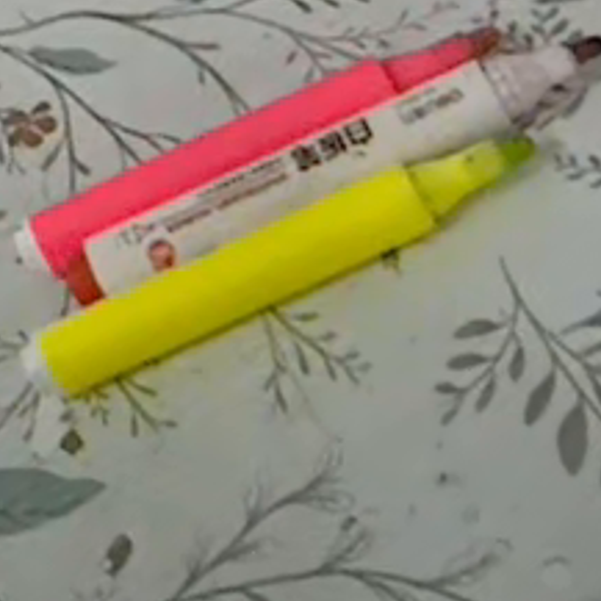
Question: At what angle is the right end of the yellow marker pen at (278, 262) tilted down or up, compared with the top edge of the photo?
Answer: up by 25 deg

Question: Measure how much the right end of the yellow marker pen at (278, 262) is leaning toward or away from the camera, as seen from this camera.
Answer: toward the camera by 4 deg

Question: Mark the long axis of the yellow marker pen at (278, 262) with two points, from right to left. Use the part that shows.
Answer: (528, 146) and (43, 371)

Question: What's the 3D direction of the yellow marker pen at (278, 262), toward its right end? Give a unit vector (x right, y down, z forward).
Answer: (0.89, -0.44, -0.07)

